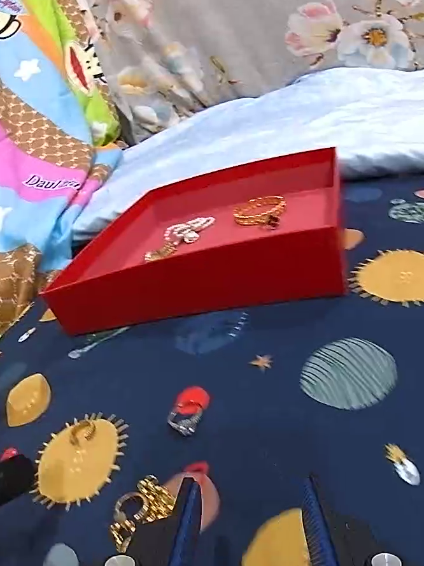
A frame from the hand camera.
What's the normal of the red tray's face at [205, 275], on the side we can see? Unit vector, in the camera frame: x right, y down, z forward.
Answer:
[-0.25, 0.54, -0.80]
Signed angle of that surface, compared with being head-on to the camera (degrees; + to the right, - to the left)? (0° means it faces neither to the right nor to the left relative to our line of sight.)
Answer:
-18
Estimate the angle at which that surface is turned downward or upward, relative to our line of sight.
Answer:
33 degrees downward.
